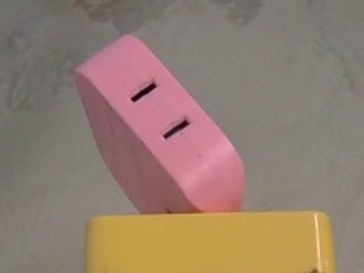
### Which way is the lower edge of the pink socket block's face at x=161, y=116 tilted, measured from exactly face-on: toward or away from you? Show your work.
Normal (right, down, forward): x=-0.04, y=-0.53, z=-0.85
Result: toward

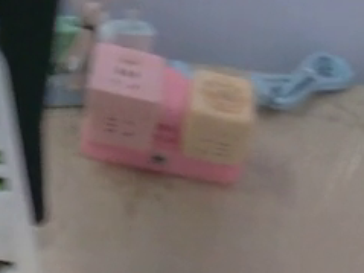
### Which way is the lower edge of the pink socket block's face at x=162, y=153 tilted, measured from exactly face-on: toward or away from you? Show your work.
Normal (right, down, forward): x=-0.08, y=0.63, z=-0.78
Result: away

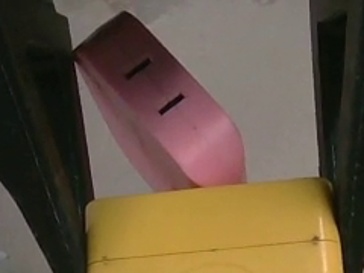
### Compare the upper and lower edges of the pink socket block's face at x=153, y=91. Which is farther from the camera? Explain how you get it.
Normal (right, down, forward): x=-0.17, y=-0.49, z=-0.86
Result: upper

